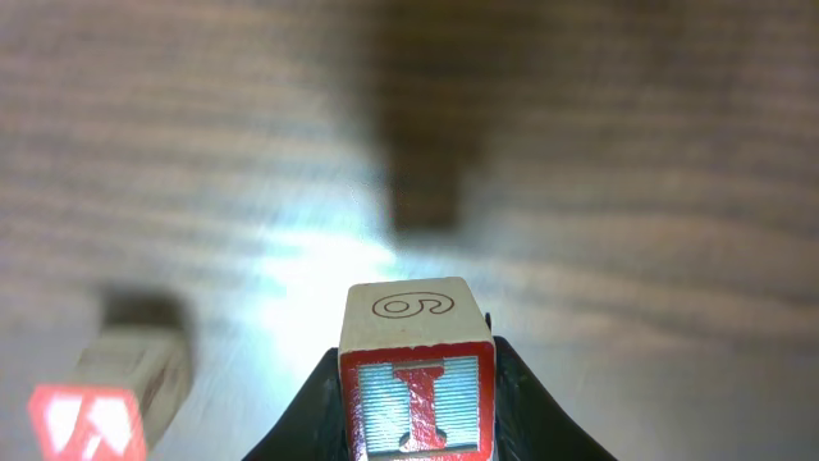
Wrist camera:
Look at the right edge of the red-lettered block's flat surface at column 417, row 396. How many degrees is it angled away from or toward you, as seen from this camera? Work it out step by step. Normal (right, down, forward): [0.08, 0.19, -0.98]
Result: Away by 6°.
